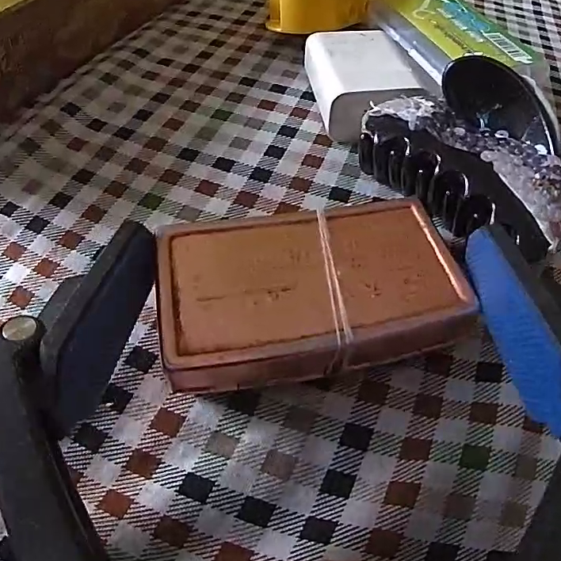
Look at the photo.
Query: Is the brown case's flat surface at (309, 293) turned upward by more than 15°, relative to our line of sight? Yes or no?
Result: yes
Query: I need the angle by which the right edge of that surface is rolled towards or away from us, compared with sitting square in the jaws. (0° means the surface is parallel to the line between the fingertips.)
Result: away by 4°
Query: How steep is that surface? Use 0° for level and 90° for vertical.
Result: 3°
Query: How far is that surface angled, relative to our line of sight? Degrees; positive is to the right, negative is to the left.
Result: 5
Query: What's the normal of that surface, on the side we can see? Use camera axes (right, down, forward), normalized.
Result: (0.03, -0.58, -0.81)
